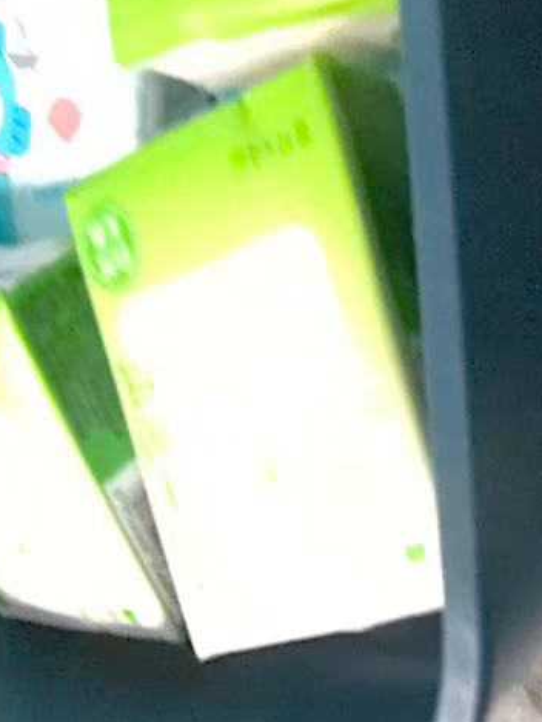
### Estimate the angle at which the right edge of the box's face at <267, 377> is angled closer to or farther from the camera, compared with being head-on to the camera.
37° closer

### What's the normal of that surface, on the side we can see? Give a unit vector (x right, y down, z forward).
[-0.60, 0.09, -0.80]

